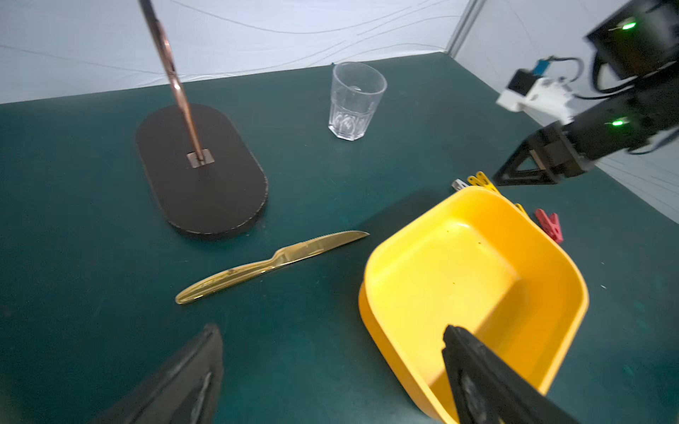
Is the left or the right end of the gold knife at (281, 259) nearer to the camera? Left.
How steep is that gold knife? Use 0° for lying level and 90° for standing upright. 0°.
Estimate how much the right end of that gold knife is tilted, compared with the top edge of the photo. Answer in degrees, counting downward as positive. -20
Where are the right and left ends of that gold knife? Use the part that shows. (366, 228) and (174, 297)
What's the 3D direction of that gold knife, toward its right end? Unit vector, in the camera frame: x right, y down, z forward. [0.88, -0.25, 0.41]
